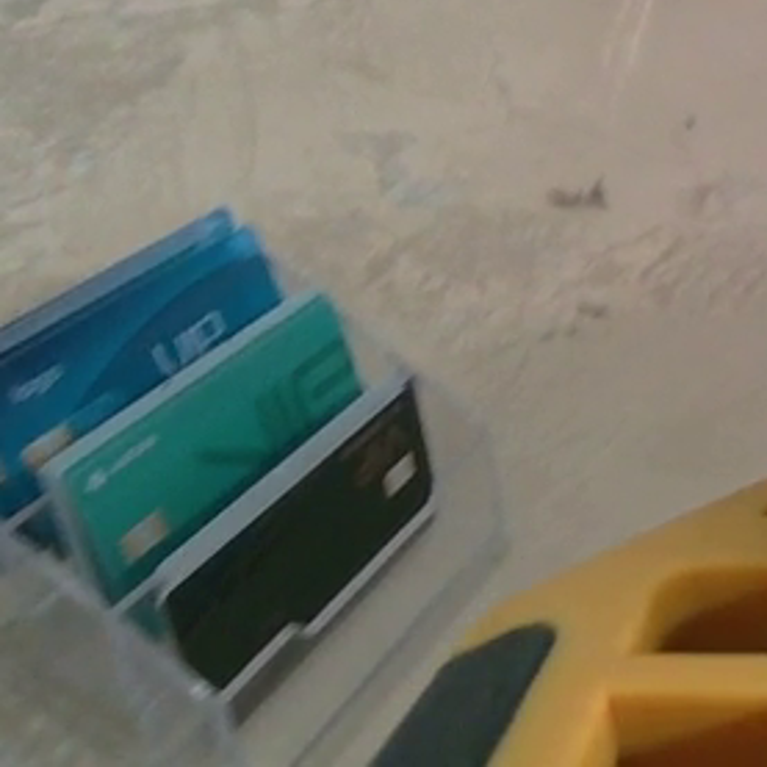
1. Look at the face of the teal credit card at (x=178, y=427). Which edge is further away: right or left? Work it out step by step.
Normal (right, down, forward): (0.69, 0.07, -0.72)
Result: The right edge.
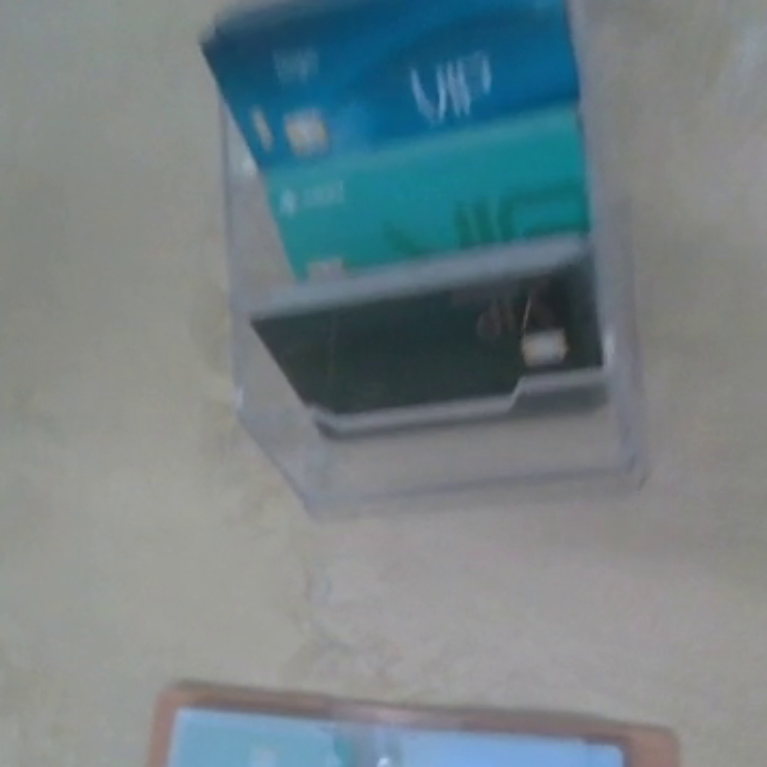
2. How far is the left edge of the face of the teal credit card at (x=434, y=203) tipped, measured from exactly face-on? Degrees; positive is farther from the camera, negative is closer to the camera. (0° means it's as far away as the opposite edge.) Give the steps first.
Normal (right, down, forward): (-0.28, 0.40, -0.87)
Result: 14
